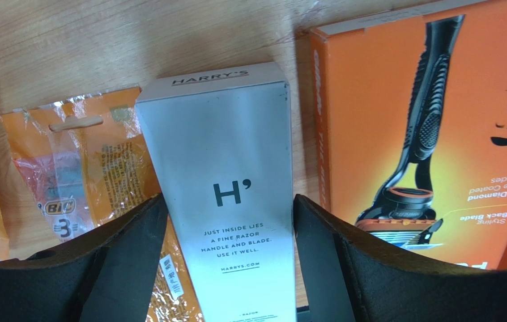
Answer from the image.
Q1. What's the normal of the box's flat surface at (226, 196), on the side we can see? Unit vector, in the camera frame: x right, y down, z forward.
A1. x=0.10, y=0.50, z=-0.86

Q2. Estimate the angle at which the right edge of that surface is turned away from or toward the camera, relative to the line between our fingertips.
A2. 3° away

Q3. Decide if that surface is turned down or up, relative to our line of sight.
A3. Down

